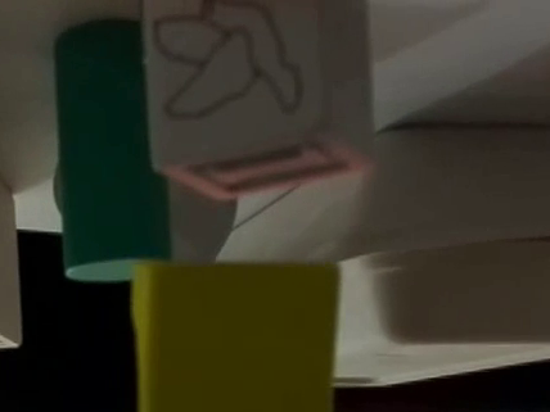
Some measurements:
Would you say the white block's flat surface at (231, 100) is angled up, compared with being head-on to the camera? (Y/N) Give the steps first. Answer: Normal (right, down, forward): x=-0.15, y=-0.25, z=-0.96
Result: Y
